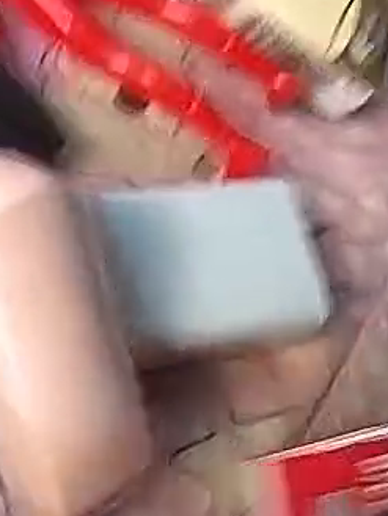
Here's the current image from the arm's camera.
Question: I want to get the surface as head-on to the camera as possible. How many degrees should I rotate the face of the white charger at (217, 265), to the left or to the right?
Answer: turn it 34 degrees to the left

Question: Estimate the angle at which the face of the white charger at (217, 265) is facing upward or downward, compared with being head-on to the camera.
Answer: 22 degrees upward

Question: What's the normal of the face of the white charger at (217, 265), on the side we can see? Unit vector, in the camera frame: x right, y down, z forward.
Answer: (0.51, -0.32, -0.80)

